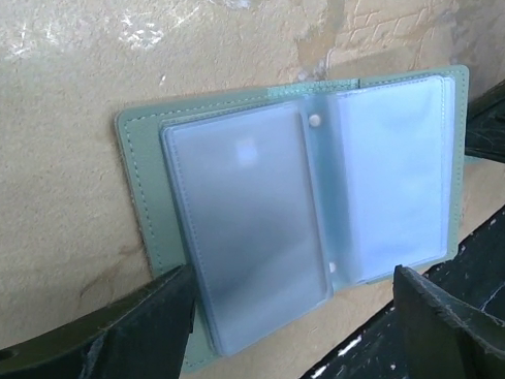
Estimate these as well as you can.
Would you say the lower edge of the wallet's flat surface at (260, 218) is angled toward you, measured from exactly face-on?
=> no
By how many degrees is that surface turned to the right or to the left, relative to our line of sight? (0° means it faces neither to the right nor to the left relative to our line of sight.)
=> 32 degrees to the right
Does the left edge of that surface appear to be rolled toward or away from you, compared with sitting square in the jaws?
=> toward me
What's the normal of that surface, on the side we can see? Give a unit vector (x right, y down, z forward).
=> x=0.50, y=0.14, z=-0.85
